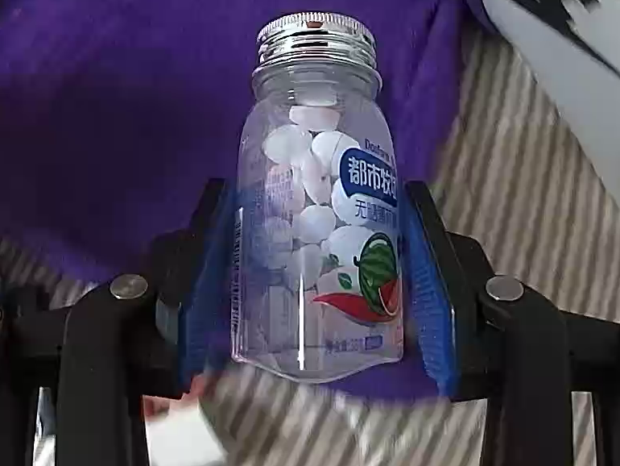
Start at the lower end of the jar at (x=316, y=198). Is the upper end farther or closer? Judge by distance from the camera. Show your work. Ends: upper (x=316, y=13); lower (x=315, y=381)
Axis, lower to upper (right, down, forward): x=0.01, y=-0.98, z=0.19
Result: Farther.
